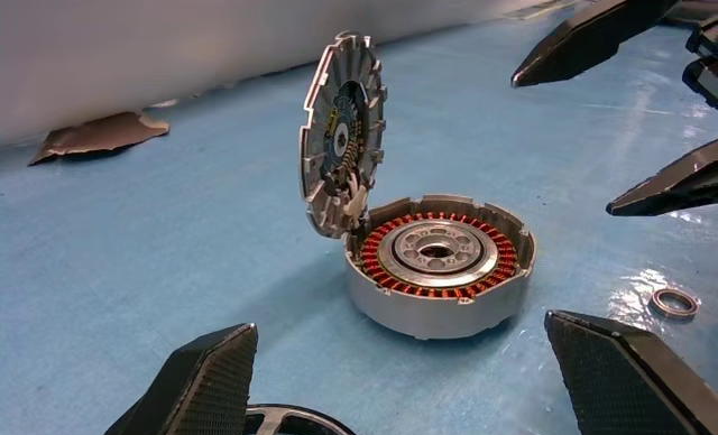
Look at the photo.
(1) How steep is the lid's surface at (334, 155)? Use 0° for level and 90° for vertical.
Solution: 89°
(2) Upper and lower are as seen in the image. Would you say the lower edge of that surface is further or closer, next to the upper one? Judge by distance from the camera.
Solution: further
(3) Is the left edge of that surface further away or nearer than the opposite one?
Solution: nearer
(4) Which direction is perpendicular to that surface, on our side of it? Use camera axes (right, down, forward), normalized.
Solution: x=0.90, y=0.20, z=-0.38
